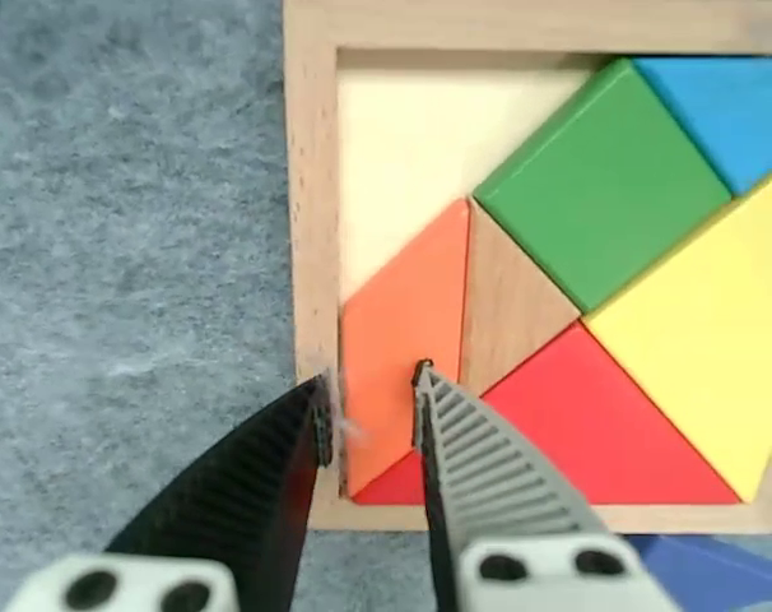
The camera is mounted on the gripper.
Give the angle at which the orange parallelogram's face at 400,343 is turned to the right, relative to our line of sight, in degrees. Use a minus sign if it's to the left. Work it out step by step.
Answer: Normal (right, down, forward): [-0.02, 0.36, -0.93]
Result: 0
